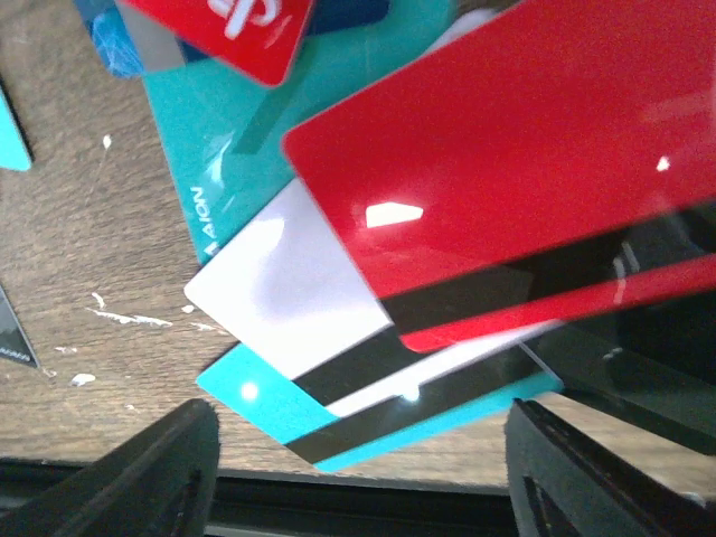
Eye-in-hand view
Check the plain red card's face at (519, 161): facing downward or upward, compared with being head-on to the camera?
down
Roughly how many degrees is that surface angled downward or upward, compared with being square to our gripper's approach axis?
11 deg down
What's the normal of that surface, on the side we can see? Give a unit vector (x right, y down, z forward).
(-0.24, 0.58, -0.78)
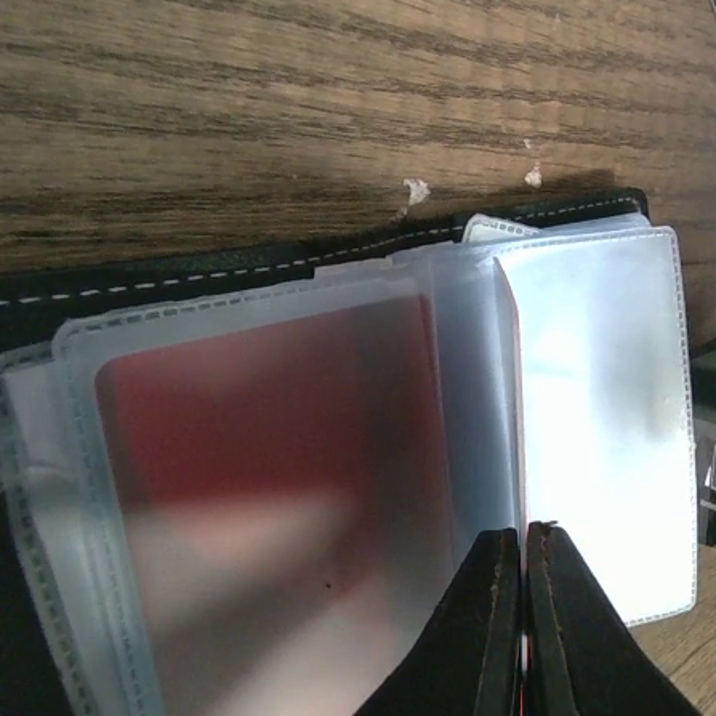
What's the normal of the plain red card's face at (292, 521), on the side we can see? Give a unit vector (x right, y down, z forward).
(0.44, 0.15, -0.89)
